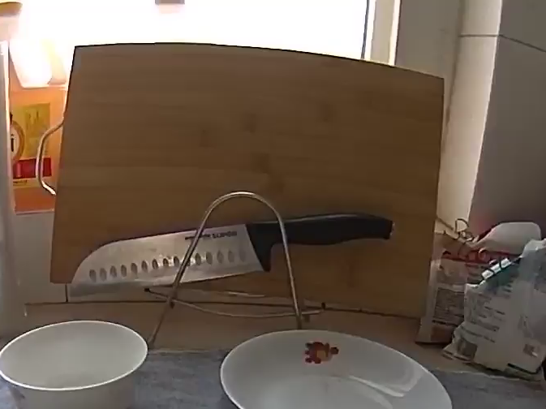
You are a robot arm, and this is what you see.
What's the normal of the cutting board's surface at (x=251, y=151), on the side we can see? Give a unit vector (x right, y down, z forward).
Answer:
(0.04, -0.16, -0.99)
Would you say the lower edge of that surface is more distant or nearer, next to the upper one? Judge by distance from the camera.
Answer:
Nearer.
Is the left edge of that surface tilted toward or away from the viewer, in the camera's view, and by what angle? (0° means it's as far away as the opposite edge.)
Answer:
0 degrees.
